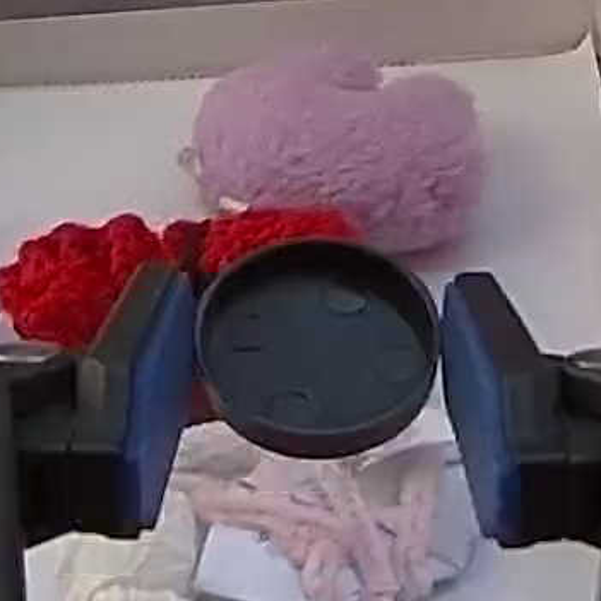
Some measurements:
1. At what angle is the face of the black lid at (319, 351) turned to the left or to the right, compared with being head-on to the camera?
1° left
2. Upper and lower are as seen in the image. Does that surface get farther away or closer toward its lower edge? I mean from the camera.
closer
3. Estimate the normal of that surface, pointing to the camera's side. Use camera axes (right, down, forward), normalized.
x=-0.03, y=-0.61, z=-0.79
